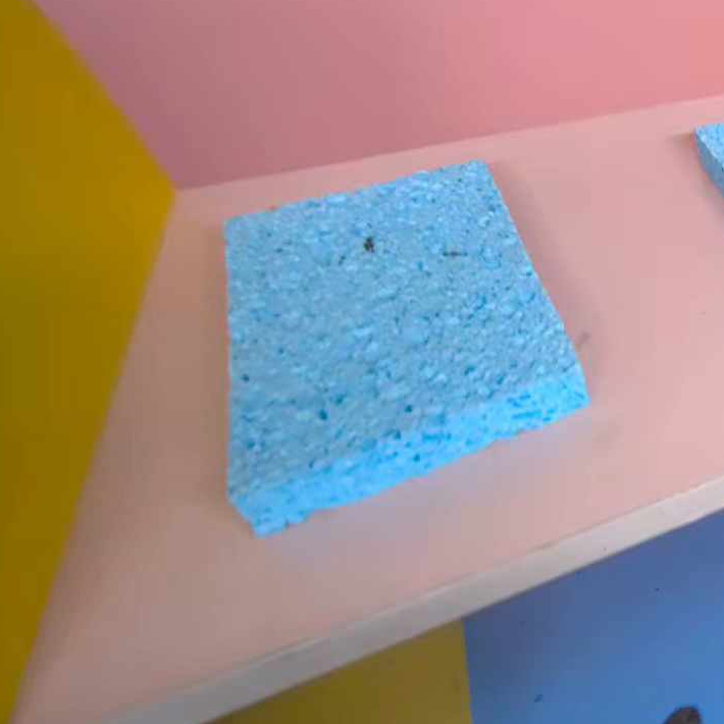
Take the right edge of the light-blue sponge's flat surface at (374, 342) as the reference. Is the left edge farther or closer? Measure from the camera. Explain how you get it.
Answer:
Normal (right, down, forward): (-0.38, -0.71, -0.59)
Result: farther
